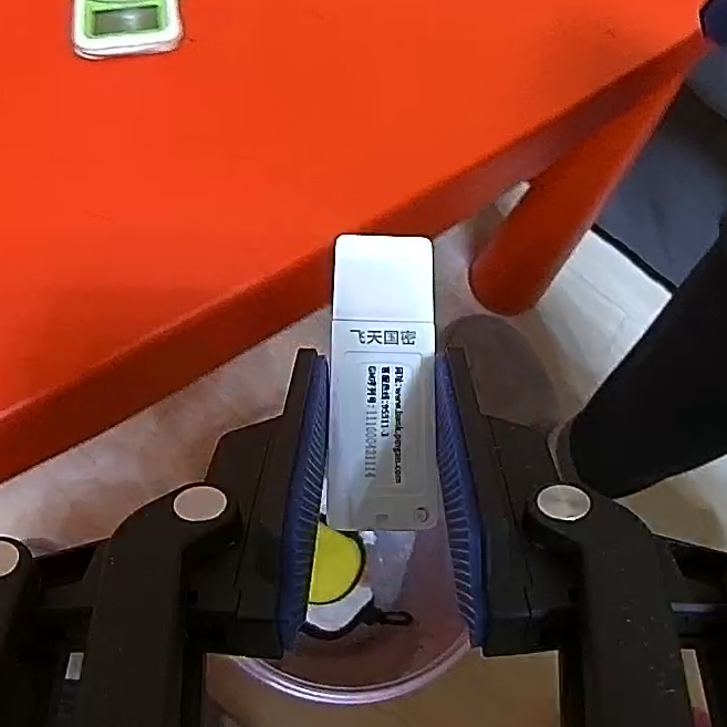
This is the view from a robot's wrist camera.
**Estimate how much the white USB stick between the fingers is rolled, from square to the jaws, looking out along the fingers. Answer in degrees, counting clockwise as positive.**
3

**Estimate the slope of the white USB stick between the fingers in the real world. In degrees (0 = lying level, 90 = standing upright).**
10 degrees

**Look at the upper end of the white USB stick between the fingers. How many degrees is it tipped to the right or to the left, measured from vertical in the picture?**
To the right by 2 degrees

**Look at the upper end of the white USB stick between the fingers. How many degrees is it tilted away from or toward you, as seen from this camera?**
Away from me by 10 degrees

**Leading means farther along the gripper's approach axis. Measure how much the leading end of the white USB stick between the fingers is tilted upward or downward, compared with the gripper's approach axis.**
Upward by 50 degrees

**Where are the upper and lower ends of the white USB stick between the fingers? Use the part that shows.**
390,235 and 379,532

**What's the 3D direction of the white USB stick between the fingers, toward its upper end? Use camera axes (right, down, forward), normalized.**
(0.05, -0.98, 0.19)

